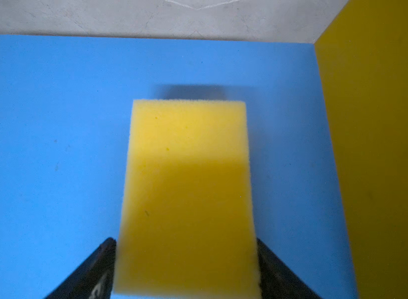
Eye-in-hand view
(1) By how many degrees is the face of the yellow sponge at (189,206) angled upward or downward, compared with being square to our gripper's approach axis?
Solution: upward by 45°
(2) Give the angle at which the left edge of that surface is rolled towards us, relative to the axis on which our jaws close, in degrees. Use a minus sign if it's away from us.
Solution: -1
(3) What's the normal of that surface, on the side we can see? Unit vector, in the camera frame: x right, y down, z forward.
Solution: x=0.10, y=-0.31, z=-0.94
